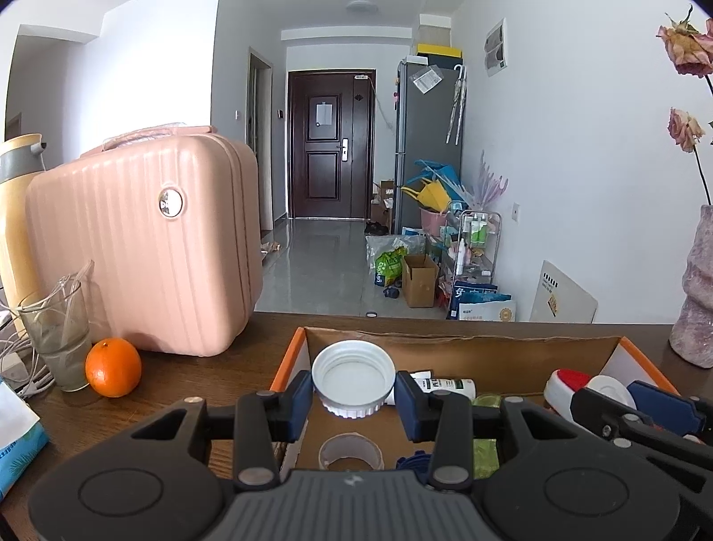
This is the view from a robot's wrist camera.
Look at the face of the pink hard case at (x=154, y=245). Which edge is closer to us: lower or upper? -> The upper edge.
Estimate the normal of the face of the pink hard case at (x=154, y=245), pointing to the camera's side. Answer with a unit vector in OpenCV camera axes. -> (0.03, 0.37, -0.93)
